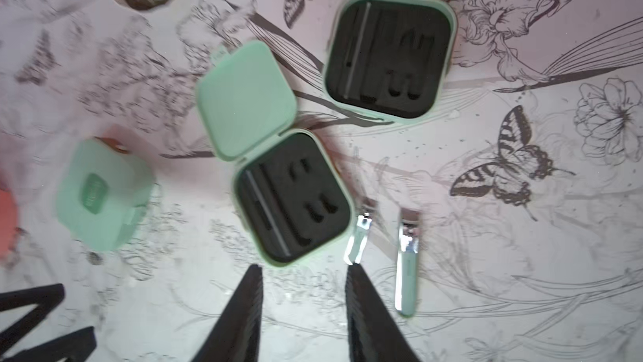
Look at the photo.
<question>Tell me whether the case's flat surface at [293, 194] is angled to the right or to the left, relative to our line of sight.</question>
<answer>To the left.</answer>
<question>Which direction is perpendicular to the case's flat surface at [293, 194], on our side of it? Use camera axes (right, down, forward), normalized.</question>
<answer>x=-0.18, y=0.09, z=-0.98</answer>
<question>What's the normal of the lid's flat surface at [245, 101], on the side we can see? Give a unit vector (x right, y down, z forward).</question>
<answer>x=-0.21, y=0.09, z=-0.97</answer>
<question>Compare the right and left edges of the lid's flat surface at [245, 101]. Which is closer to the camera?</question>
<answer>The right edge.</answer>
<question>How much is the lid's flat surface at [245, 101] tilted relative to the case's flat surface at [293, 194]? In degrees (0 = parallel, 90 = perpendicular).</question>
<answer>1 deg.</answer>
